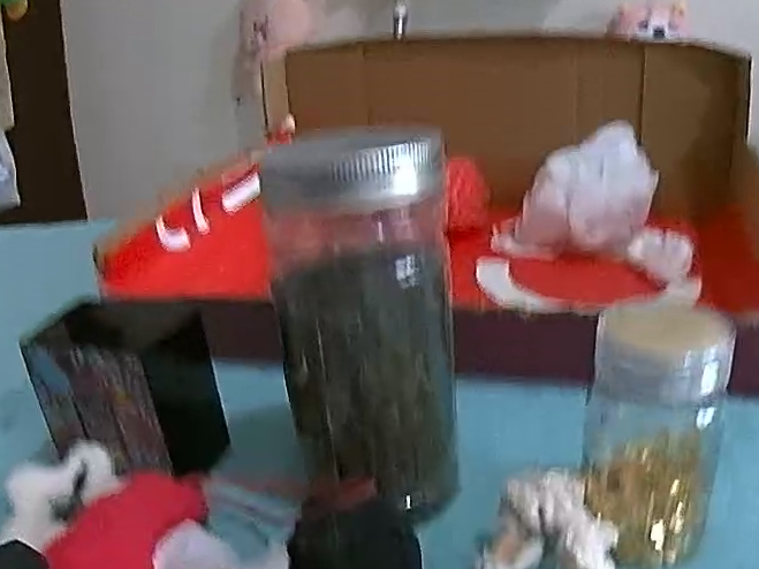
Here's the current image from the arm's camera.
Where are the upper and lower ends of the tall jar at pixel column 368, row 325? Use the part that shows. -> column 351, row 129 and column 394, row 521
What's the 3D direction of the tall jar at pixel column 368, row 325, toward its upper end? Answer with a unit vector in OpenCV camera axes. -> (-0.09, -0.93, -0.37)
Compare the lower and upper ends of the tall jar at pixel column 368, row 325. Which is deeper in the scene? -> lower
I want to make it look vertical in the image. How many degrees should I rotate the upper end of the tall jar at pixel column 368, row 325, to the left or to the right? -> turn it right by 6 degrees
